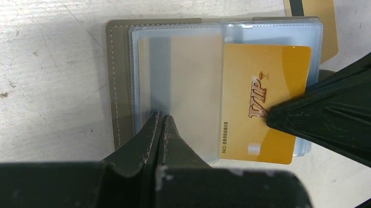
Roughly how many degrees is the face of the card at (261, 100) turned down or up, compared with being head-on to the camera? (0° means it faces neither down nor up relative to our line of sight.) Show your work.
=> Normal (right, down, forward): [-0.10, 0.36, -0.93]
Result: Down by 21 degrees.
